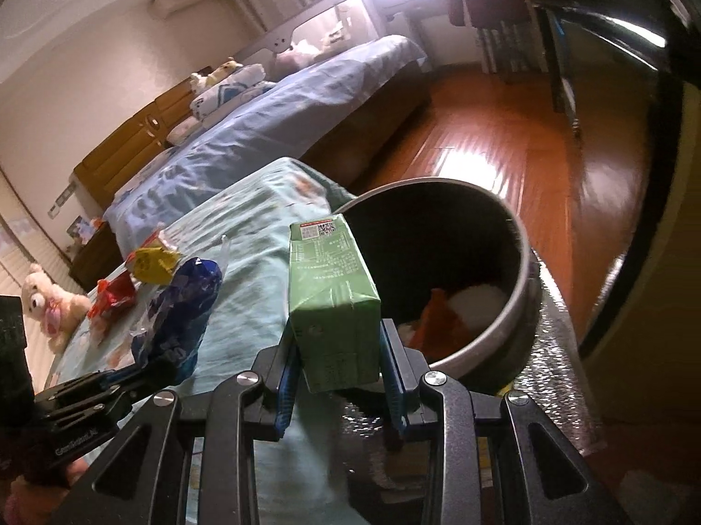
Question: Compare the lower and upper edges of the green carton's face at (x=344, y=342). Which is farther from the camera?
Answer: The lower edge.

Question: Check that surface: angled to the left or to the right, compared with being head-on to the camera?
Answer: To the right.

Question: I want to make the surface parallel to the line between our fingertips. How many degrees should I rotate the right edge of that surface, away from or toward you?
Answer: Turn it 7 degrees toward me.

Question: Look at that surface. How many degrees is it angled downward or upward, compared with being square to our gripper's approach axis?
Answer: 13 degrees downward.

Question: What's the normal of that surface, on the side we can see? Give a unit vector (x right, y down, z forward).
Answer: (0.16, 0.50, -0.85)

